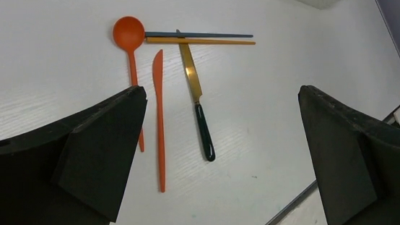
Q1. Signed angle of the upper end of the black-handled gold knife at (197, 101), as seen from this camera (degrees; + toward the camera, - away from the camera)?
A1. -3

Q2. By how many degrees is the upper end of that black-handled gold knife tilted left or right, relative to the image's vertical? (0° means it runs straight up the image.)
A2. 13 deg left.

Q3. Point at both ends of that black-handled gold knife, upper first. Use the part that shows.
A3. (184, 43) and (211, 161)

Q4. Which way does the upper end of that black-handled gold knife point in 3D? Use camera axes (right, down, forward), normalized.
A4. [-0.23, -0.97, 0.00]

